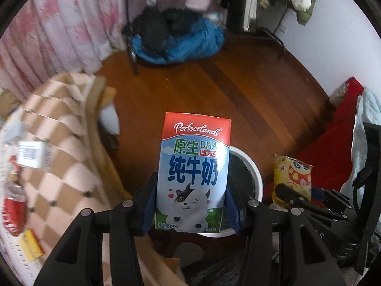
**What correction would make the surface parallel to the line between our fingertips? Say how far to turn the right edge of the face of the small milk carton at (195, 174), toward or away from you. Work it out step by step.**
Normal (right, down, forward): (0.07, -0.14, -0.99)
Line between the fingertips: (1.00, 0.01, 0.01)
Result: turn it 3 deg toward me

